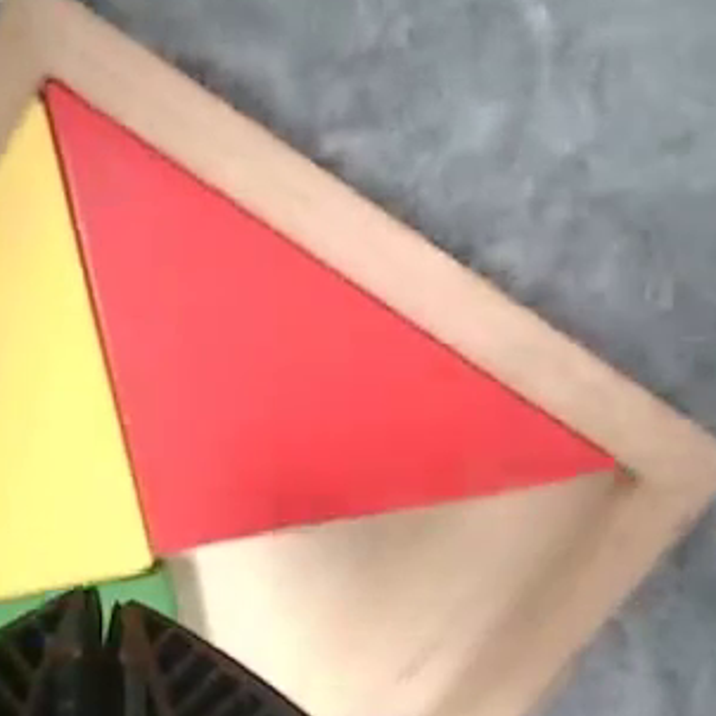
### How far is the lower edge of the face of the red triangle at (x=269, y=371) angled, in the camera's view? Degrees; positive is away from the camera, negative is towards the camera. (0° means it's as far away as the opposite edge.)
10

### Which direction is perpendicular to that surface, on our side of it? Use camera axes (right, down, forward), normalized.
x=0.12, y=0.17, z=-0.98

